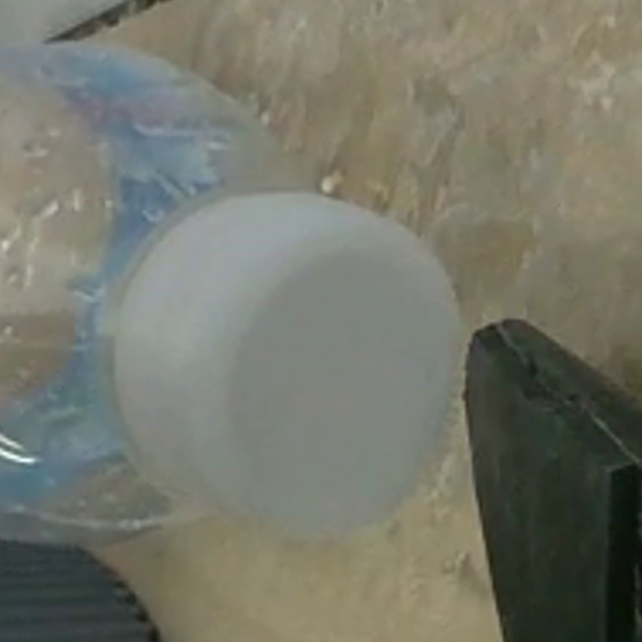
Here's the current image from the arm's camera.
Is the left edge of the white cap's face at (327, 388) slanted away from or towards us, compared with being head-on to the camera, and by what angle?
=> Towards us by 22°
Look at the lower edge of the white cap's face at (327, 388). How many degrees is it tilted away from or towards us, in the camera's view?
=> Away from us by 10°
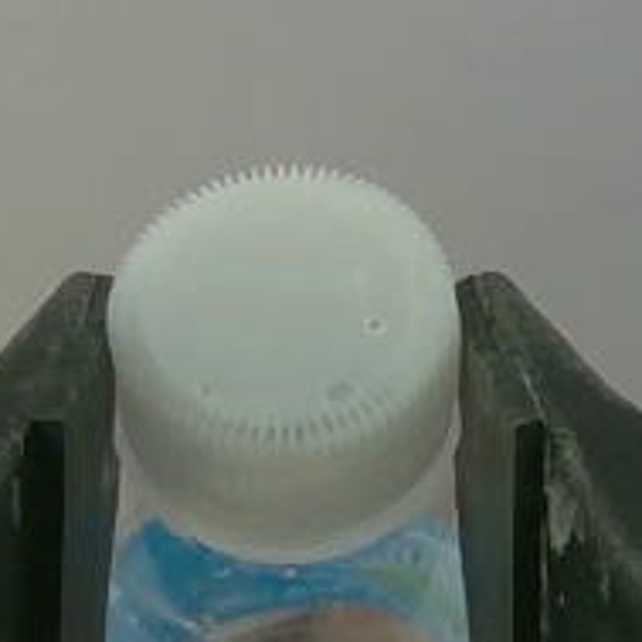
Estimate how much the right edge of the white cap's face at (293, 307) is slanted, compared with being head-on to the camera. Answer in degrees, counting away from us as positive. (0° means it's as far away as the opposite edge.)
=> 2
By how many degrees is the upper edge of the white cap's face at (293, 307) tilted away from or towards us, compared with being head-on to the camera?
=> Away from us by 26°
